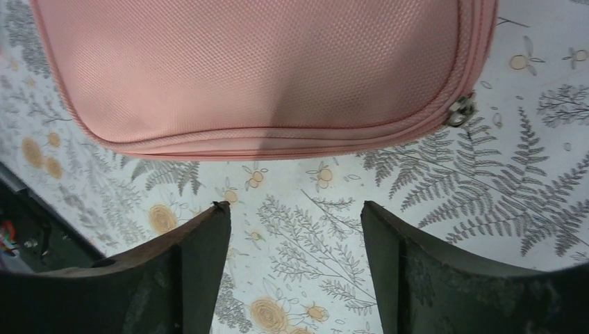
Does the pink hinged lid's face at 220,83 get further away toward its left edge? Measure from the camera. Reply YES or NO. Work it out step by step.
Normal (right, down, forward): x=-0.34, y=0.33, z=-0.88
Result: YES

